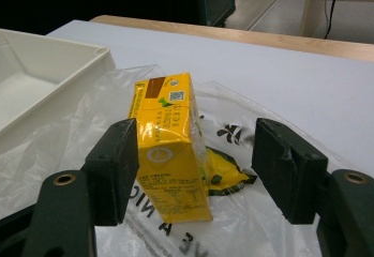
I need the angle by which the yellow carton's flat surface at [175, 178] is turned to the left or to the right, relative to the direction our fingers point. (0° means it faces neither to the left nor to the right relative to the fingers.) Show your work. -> Normal (right, down, forward): x=0.01, y=0.71, z=-0.70
Fingers: x=-0.02, y=-0.31, z=0.95
Result: 0 degrees
